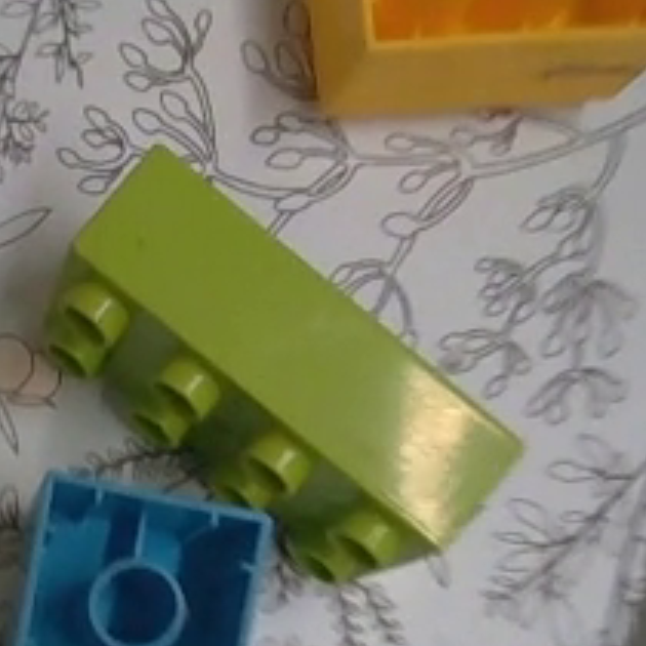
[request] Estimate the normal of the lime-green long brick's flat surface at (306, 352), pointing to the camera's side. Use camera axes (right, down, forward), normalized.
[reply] (0.32, -0.32, -0.89)
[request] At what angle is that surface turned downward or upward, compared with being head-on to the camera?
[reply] Upward by 18°.
